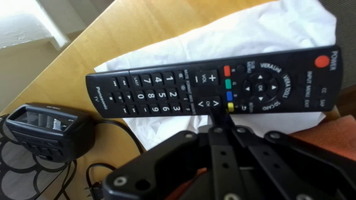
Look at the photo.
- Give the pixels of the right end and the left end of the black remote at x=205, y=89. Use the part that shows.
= x=343, y=78 and x=87, y=98
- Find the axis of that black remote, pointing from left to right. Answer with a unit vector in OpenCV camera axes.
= x=0.94, y=-0.06, z=-0.33
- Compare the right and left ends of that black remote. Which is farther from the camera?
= Left
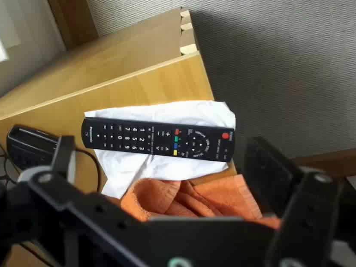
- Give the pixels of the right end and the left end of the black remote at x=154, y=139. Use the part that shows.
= x=234, y=148 and x=81, y=131
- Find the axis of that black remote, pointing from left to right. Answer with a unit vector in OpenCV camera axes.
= x=0.99, y=0.10, z=-0.04
